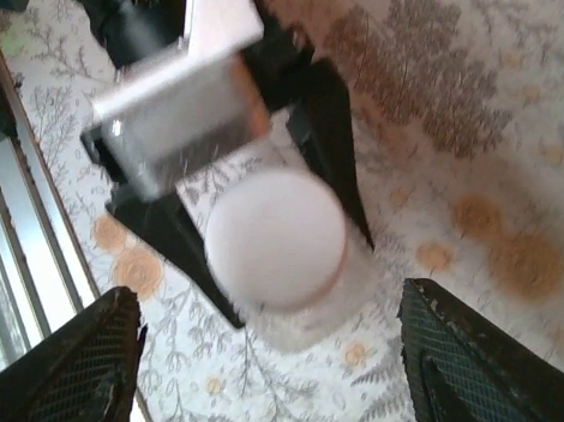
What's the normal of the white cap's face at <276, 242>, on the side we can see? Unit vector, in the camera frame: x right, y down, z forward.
[-0.01, -0.18, -0.98]

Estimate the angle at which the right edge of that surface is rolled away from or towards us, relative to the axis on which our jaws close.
towards by 2 degrees

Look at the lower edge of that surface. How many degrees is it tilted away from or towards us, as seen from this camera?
towards by 7 degrees

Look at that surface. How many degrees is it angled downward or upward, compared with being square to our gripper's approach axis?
up by 45 degrees

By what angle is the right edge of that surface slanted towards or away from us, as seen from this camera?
towards by 1 degree

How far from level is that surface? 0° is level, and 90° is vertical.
8 degrees

